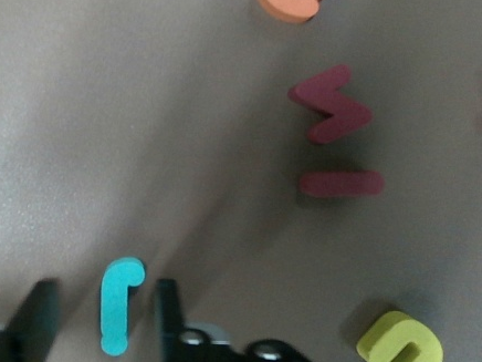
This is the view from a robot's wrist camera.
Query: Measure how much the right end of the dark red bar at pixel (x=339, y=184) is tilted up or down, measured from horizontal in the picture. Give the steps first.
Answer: Ends: right (x=383, y=183); left (x=298, y=185)
Result: 2 degrees up
